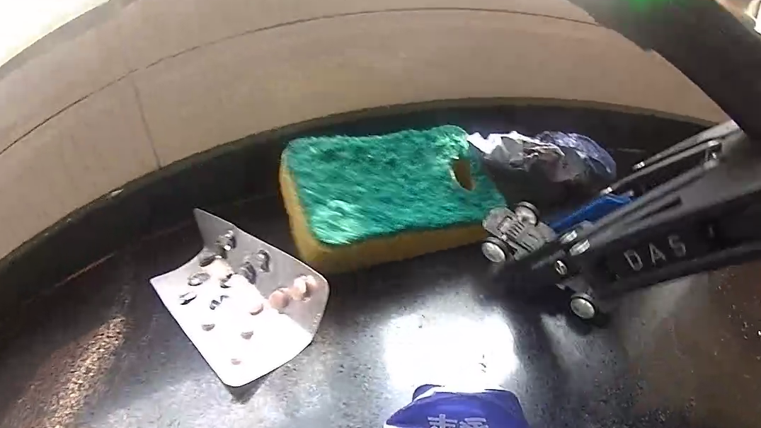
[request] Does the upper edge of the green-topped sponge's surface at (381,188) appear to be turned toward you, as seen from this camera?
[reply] no
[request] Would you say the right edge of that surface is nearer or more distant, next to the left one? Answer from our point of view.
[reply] more distant
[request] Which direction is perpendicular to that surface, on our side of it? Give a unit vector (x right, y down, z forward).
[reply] x=0.20, y=-0.52, z=-0.83
